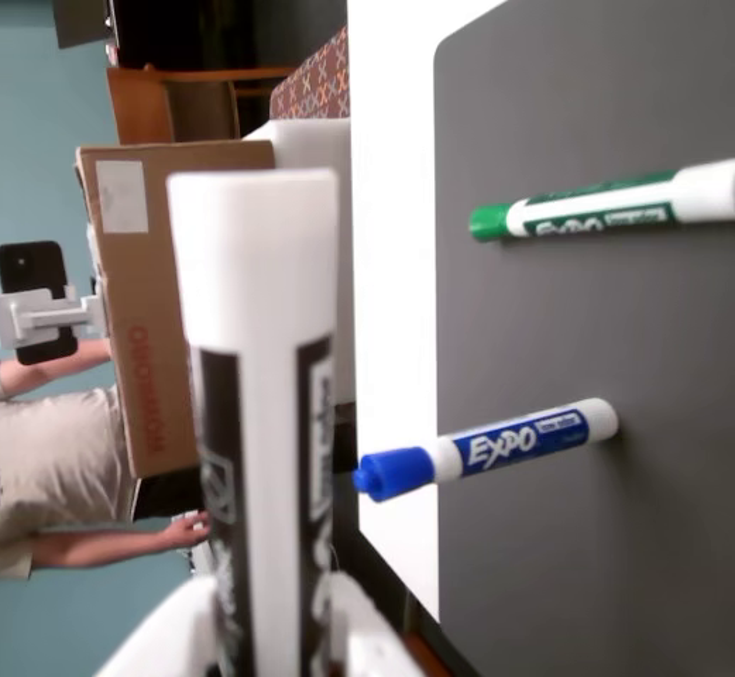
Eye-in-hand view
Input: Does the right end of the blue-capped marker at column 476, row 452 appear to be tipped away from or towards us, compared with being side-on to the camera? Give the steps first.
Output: Ends: right column 616, row 414; left column 354, row 485
Axis, left to right (right, down, forward): x=0.87, y=-0.15, z=0.47
Result: away from us
